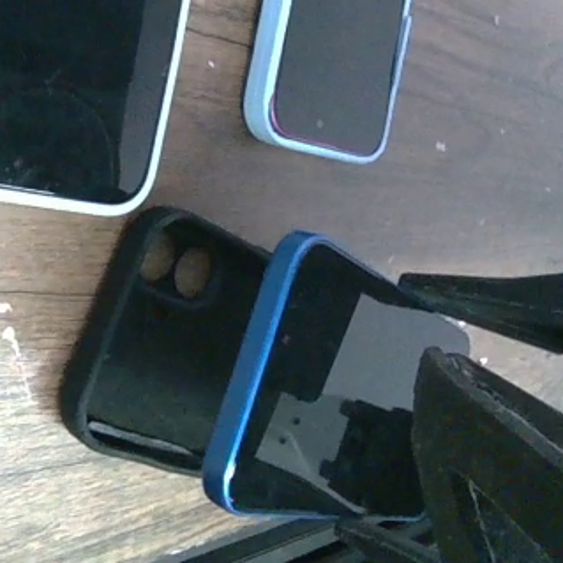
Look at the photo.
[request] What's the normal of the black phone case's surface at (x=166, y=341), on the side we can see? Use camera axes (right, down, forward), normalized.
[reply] [0.77, 0.20, -0.61]
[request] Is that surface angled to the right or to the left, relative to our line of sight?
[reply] Right
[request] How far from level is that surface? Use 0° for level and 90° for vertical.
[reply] 2 degrees
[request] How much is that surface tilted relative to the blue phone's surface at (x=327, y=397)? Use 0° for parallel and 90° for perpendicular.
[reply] 7 degrees
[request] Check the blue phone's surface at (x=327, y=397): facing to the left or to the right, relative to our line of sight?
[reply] Right
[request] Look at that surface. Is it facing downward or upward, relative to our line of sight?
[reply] Down
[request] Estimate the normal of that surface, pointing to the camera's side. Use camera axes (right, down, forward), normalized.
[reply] [0.82, 0.24, -0.52]
